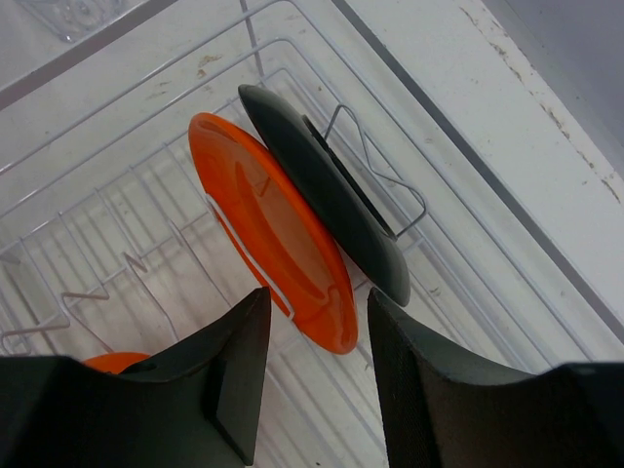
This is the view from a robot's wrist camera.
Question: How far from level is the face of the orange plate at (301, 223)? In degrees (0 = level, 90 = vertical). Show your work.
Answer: Normal (right, down, forward): [-0.79, 0.51, -0.35]
Up: [-0.01, -0.18, -0.98]
Result: 75°

